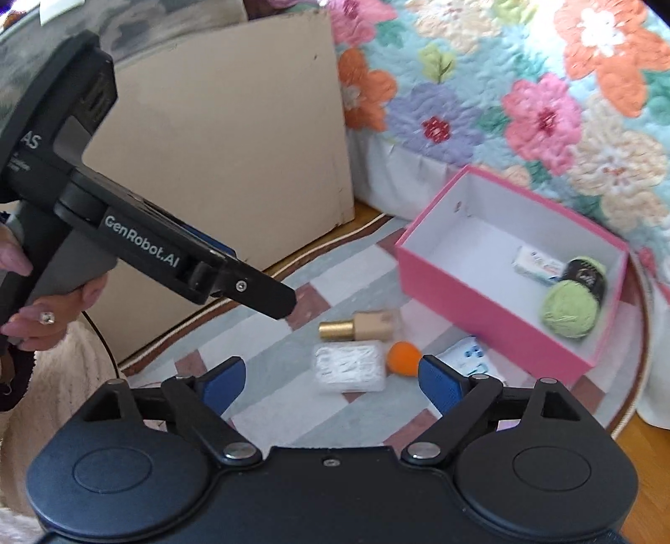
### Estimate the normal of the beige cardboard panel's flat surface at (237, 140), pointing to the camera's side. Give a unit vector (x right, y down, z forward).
x=0.59, y=0.52, z=-0.61

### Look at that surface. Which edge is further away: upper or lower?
The lower edge

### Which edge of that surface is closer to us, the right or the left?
The left edge

